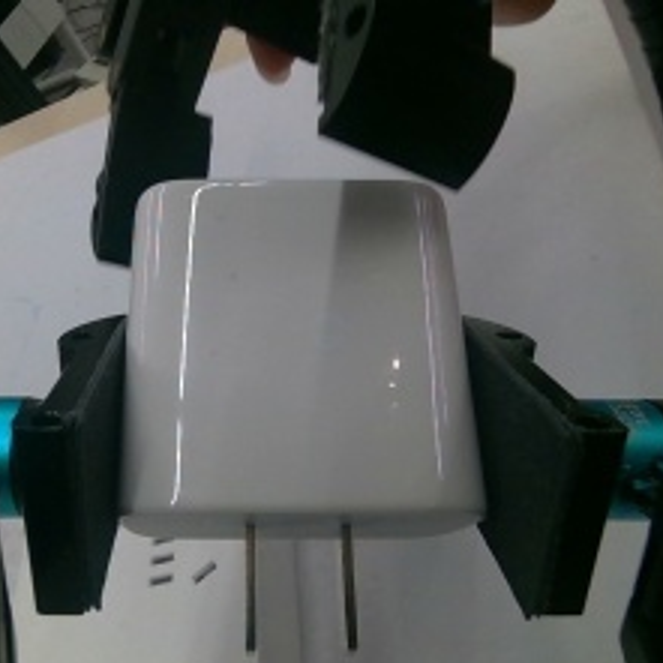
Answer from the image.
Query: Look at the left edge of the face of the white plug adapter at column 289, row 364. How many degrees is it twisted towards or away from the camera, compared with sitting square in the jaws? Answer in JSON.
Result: {"direction": "away", "degrees": 2}
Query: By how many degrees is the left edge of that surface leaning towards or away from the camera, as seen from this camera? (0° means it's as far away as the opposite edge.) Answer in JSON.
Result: {"direction": "towards", "degrees": 3}
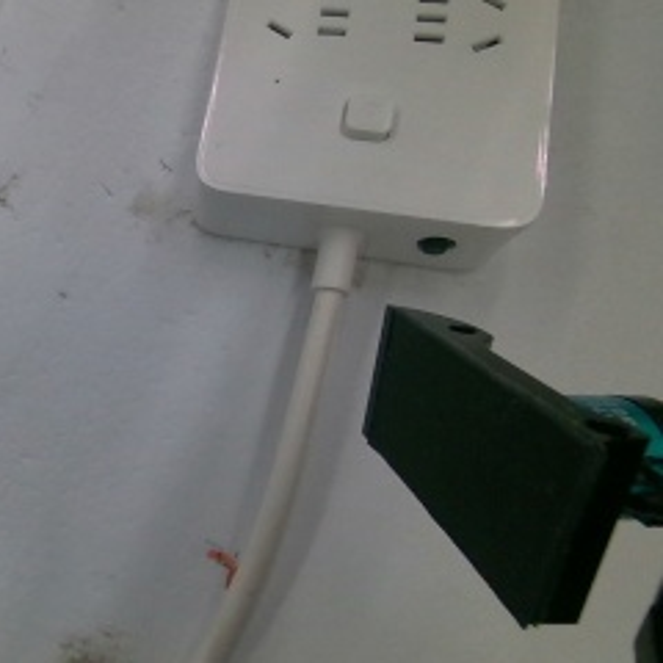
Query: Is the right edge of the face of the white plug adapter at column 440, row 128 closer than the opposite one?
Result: no
